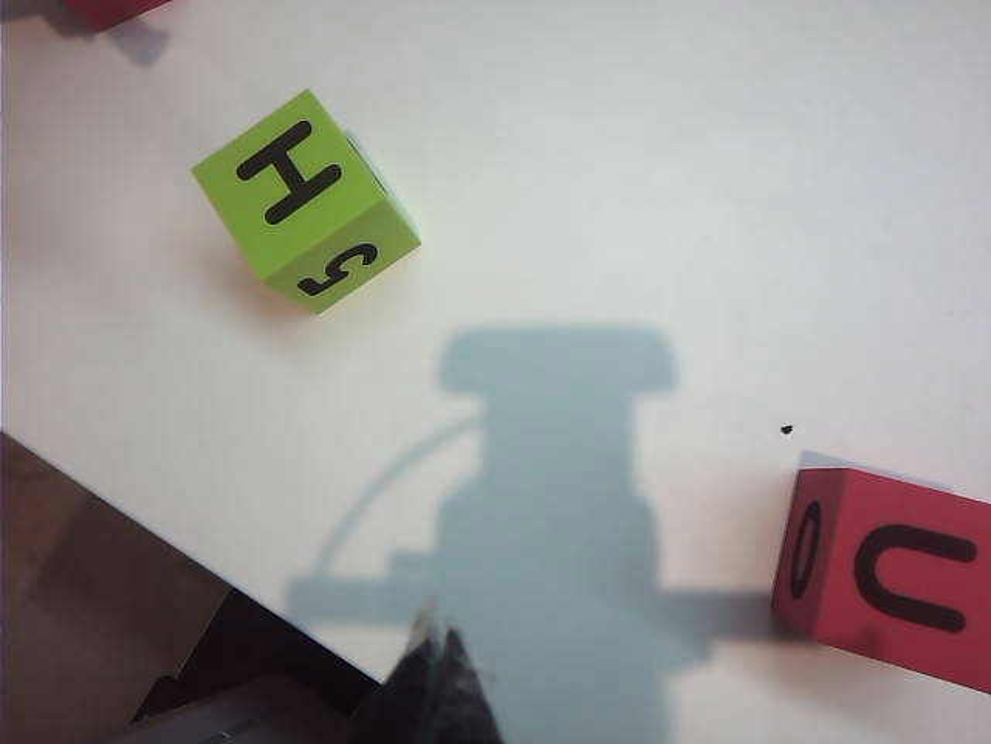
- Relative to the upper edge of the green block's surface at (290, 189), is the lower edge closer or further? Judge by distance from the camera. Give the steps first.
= Normal (right, down, forward): x=-0.14, y=-0.14, z=-0.98
Result: Closer.
